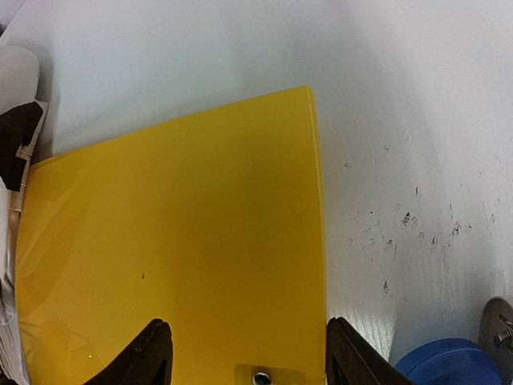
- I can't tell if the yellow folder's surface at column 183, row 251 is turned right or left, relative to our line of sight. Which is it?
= left
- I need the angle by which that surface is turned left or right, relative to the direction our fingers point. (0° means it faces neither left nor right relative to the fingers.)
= left by 17 deg
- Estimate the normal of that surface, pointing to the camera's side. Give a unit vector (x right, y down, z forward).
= x=-0.23, y=-0.11, z=-0.97
